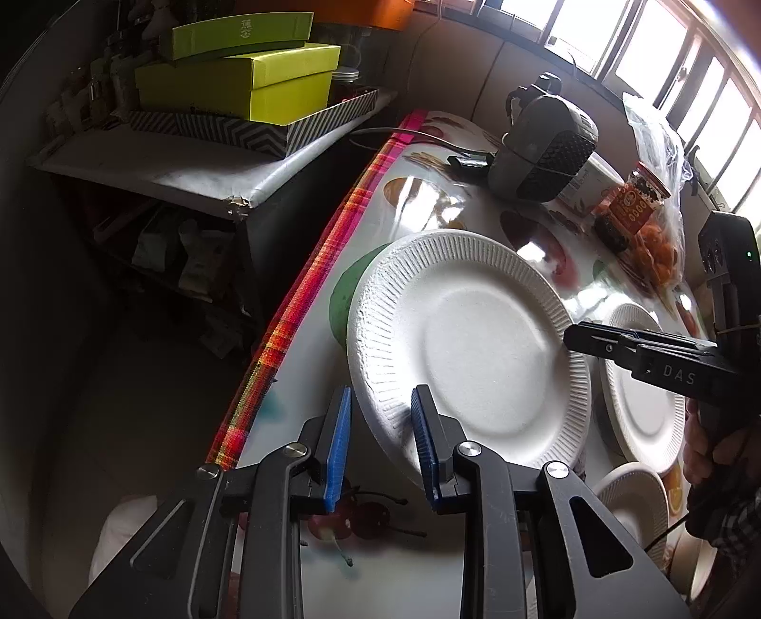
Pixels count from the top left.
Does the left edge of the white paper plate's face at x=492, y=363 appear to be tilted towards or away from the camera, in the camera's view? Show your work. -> Normal (right, down, forward): (0.27, -0.50, -0.82)
Result: Towards.
